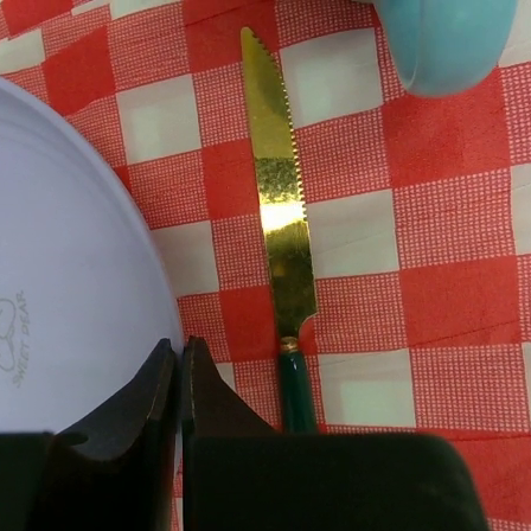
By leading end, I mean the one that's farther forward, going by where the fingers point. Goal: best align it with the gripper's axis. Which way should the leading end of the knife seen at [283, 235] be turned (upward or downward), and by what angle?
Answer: Turn it down by 44 deg
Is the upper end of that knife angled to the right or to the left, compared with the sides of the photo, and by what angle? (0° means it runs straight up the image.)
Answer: Left by 6 deg
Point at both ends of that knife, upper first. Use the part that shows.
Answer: [259, 24] and [303, 432]
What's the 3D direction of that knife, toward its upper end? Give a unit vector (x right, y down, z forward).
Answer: x=-0.11, y=-0.99, z=-0.03
